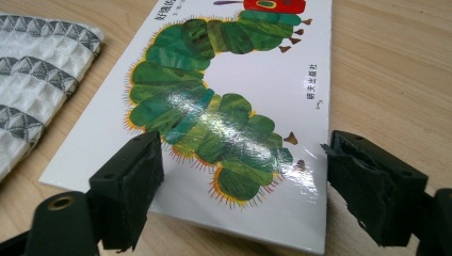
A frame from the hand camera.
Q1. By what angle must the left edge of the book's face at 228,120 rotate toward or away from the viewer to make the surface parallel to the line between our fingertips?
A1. turn it toward the viewer by 7 degrees

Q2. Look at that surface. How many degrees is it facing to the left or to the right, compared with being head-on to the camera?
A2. left by 7 degrees

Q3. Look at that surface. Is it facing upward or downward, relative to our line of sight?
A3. up

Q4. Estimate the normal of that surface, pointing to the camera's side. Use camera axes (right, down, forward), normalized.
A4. [-0.11, -0.51, -0.85]

